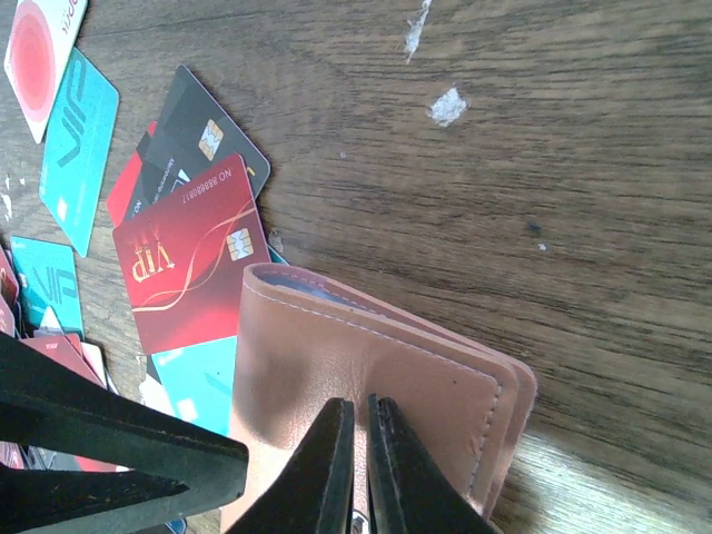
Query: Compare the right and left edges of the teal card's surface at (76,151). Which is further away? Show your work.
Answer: Normal (right, down, forward): x=-0.57, y=0.16, z=-0.81
Result: Left
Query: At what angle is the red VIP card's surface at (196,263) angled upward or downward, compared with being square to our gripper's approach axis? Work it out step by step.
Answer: Normal (right, down, forward): x=-0.56, y=0.14, z=-0.82
Fingers: x=0.01, y=-0.42, z=0.91
Result: 15° up
